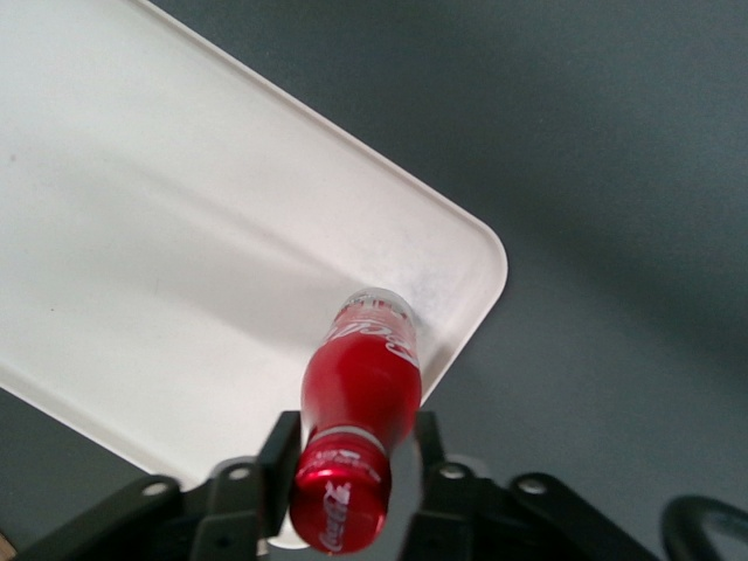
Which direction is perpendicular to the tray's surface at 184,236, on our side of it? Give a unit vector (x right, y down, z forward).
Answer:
(-0.02, 0.16, -0.99)
